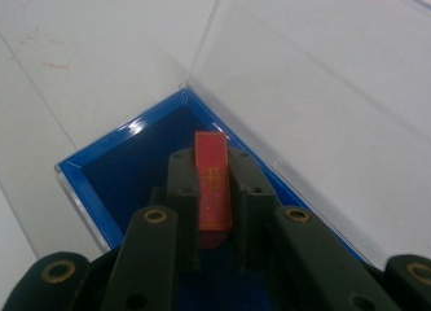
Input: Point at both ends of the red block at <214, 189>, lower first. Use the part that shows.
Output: <217, 248> and <210, 132>
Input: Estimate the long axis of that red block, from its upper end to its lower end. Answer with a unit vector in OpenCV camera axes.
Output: [0.06, 0.89, -0.46]
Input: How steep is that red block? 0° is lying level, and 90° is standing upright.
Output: 1 degree
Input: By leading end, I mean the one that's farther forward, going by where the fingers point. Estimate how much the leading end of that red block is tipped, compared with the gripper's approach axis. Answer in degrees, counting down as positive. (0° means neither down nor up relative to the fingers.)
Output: -45
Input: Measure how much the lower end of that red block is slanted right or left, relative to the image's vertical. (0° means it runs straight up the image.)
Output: 3 degrees right
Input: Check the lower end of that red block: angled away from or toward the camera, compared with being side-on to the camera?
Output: toward the camera
